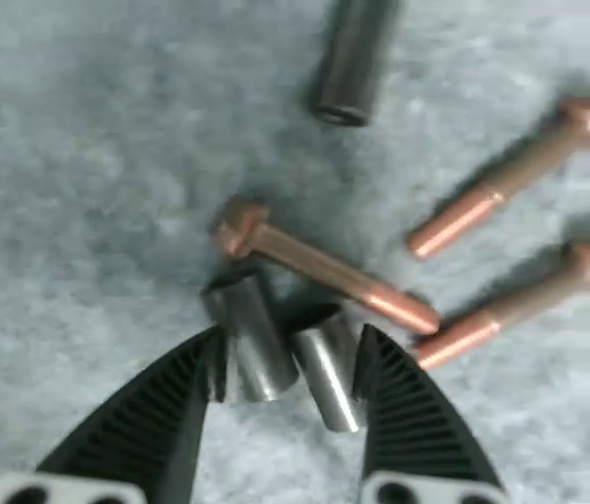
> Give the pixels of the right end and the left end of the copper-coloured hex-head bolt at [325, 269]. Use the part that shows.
[438, 327] and [220, 215]
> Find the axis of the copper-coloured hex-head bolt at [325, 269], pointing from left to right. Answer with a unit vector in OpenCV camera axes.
(0.84, 0.43, 0.34)
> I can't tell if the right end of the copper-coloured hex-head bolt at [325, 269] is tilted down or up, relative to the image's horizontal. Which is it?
Down.
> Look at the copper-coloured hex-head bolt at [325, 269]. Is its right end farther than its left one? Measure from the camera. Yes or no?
Yes.
